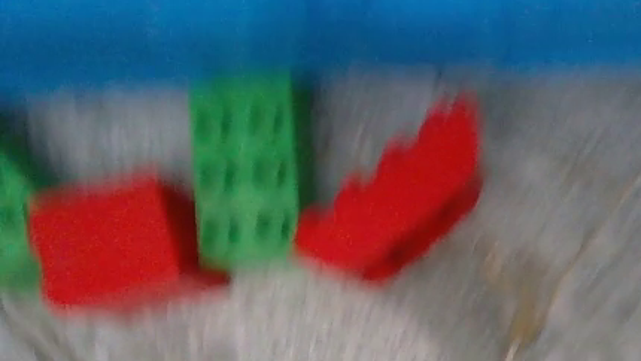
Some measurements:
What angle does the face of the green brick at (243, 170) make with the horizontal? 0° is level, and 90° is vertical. 2 degrees.
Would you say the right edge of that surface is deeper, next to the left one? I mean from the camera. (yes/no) No.
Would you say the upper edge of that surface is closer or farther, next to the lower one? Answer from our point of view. Farther.
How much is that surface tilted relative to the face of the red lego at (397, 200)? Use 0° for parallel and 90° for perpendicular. 2 degrees.
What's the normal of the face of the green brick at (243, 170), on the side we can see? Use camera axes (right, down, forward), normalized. [-0.26, -0.29, -0.92]
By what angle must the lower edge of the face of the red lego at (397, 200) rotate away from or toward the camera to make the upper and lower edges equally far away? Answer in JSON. {"turn": "away", "degrees": 15}
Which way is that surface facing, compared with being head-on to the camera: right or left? Left.
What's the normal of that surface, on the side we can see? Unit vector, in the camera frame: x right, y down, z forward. [-0.29, -0.28, -0.91]
